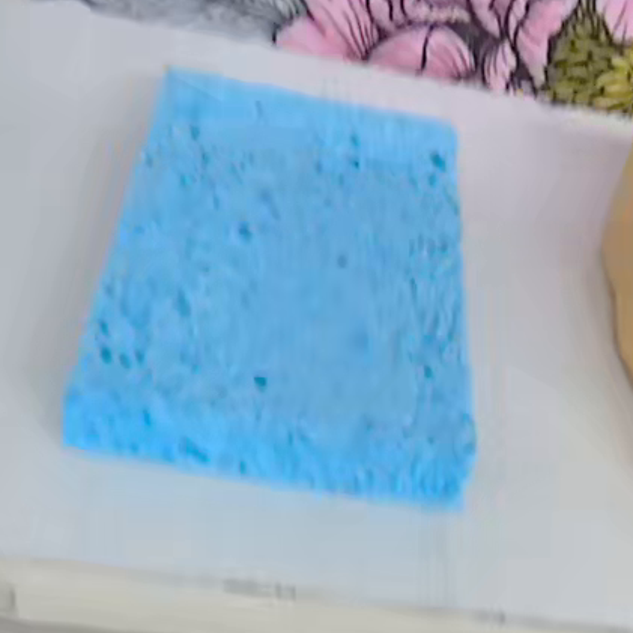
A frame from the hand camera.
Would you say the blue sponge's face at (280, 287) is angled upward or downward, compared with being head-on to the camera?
Up
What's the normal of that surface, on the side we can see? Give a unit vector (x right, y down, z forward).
(0.16, -0.80, -0.58)
